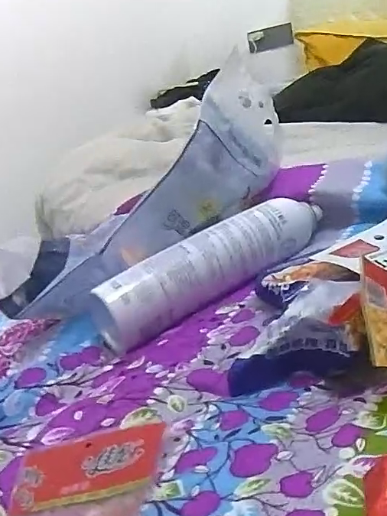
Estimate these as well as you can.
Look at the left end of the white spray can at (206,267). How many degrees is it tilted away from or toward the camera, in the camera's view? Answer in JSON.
{"direction": "toward", "degrees": 29}
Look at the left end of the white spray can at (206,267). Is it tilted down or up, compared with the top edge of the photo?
Down.
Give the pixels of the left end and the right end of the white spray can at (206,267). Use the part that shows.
(98,332) and (319,210)
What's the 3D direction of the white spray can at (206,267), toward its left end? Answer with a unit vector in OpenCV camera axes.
x=-0.80, y=0.40, z=-0.45
